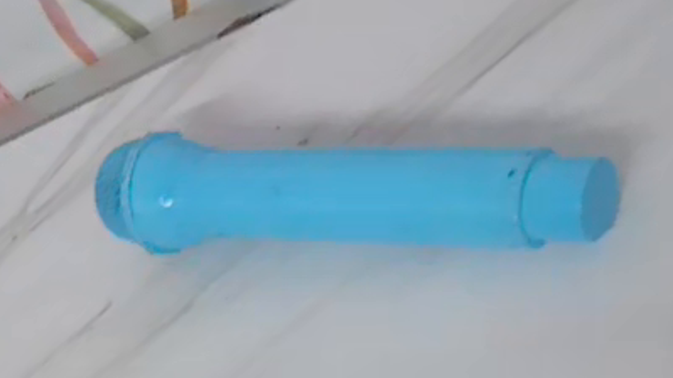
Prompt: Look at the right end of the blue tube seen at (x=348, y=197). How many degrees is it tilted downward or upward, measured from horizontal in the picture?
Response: 1 deg down.

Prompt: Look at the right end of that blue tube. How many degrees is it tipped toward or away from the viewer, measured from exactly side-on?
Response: 37 deg toward.

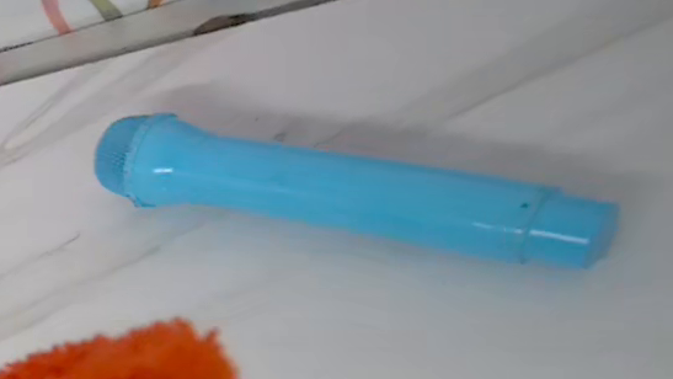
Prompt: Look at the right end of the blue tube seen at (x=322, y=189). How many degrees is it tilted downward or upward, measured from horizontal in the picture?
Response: 10 deg down.

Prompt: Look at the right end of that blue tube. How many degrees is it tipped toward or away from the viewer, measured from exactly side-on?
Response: 22 deg toward.

